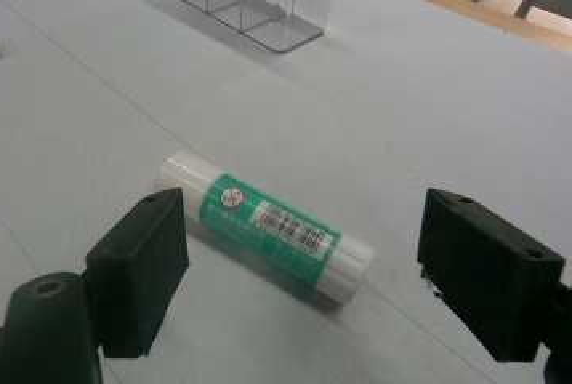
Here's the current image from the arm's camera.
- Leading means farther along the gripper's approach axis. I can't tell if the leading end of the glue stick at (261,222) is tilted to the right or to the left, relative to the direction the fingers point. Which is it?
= Left
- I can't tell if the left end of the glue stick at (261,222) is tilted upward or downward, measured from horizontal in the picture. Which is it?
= Up
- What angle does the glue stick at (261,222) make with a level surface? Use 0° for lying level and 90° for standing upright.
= 1°
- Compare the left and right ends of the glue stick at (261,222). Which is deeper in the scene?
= Left
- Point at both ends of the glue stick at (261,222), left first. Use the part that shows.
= (163,165) and (361,280)
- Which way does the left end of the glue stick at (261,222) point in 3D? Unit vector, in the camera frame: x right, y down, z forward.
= x=-0.86, y=-0.46, z=0.24
